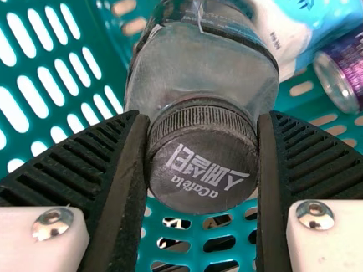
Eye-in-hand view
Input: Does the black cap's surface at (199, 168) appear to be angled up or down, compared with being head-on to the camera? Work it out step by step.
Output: Normal (right, down, forward): [-0.03, 0.53, -0.85]
Result: Down
